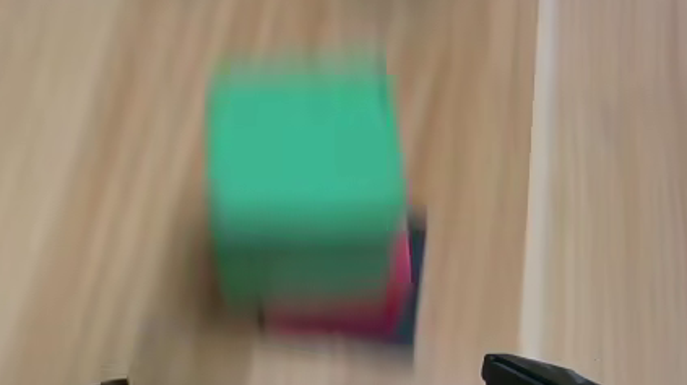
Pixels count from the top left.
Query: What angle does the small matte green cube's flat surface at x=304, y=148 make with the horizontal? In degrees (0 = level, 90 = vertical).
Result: 2 degrees
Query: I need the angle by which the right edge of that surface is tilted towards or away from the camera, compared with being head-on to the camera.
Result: 2 degrees away from the camera
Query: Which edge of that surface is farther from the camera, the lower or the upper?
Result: the upper edge
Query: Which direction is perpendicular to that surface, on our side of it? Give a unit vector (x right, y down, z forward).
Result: x=0.08, y=-0.54, z=-0.84
